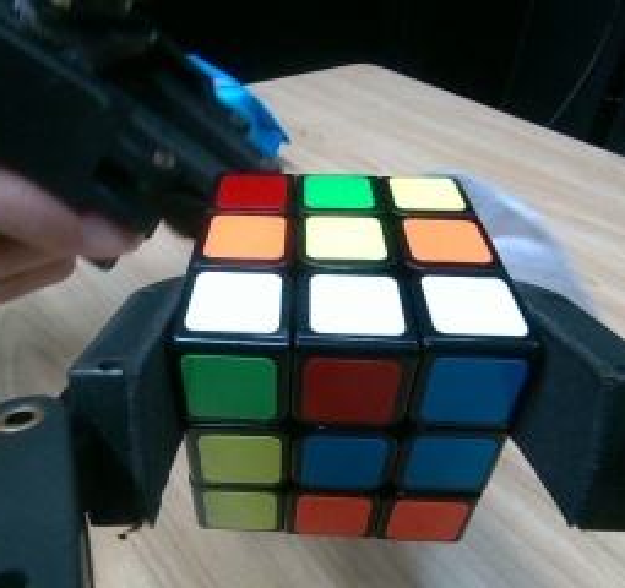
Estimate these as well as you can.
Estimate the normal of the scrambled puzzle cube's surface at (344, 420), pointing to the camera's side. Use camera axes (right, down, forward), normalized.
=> (0.03, 0.59, -0.81)
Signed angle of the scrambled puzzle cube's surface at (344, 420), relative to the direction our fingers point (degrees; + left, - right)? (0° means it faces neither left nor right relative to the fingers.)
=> 1
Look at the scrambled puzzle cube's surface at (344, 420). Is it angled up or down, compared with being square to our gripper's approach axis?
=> Down.
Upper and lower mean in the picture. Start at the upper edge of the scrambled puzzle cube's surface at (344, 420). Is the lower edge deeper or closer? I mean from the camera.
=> Deeper.
